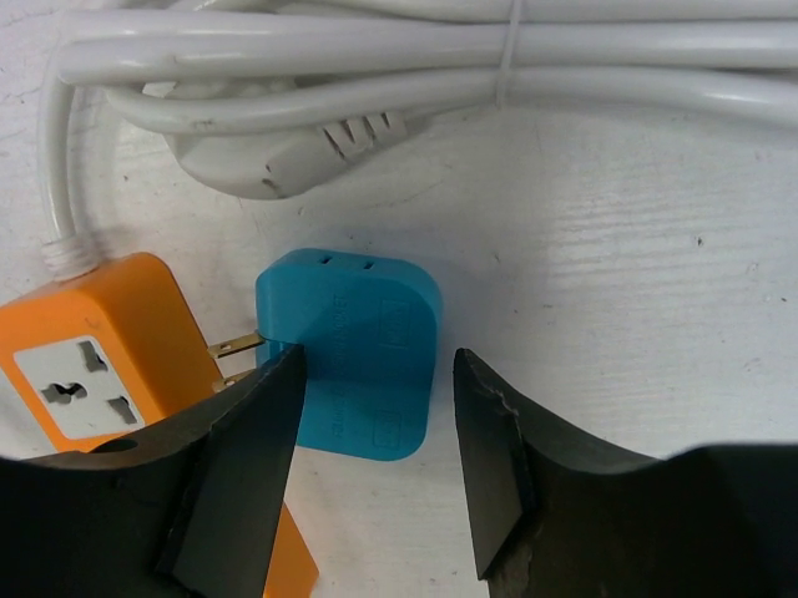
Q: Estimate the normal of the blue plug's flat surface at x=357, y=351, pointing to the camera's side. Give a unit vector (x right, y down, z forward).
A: x=-0.18, y=0.35, z=-0.92
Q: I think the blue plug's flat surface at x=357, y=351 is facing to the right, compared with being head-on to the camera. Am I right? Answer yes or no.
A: no
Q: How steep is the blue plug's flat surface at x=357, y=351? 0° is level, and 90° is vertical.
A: 2°
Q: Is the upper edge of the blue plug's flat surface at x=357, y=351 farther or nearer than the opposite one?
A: nearer
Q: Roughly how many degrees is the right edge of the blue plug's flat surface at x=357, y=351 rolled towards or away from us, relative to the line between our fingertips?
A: towards by 10°
